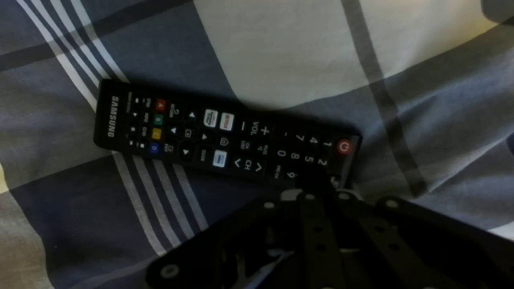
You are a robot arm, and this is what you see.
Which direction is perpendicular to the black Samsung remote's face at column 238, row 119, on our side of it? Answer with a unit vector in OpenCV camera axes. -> x=-0.04, y=0.16, z=-0.99
